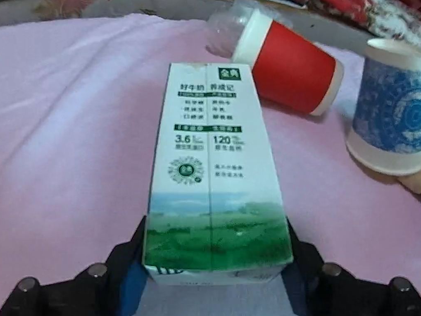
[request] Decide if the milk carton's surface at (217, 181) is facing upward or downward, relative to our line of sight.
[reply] upward
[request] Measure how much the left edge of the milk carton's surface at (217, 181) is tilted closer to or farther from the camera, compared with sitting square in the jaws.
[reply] closer to the camera by 2 deg
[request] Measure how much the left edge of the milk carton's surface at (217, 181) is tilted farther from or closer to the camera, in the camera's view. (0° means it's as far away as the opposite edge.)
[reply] closer to the camera by 4 deg
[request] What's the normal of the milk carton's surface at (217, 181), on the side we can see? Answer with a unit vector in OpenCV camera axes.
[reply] [0.04, -0.62, -0.78]
